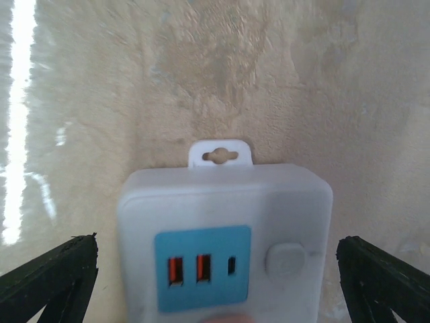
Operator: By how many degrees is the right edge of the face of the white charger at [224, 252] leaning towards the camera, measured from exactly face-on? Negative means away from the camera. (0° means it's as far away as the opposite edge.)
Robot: -14
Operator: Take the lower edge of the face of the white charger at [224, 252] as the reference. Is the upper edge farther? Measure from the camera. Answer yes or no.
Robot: No.
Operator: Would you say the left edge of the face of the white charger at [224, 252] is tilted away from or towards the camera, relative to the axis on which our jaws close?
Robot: Towards.
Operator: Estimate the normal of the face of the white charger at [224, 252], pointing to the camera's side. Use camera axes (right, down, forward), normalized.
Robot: x=0.18, y=0.24, z=-0.96
